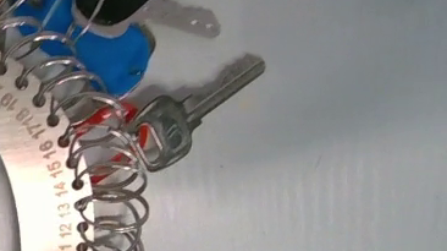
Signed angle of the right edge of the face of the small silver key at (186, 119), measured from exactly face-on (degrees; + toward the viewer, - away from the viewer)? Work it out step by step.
Normal (right, down, forward): x=0.62, y=0.21, z=-0.76
Result: -36
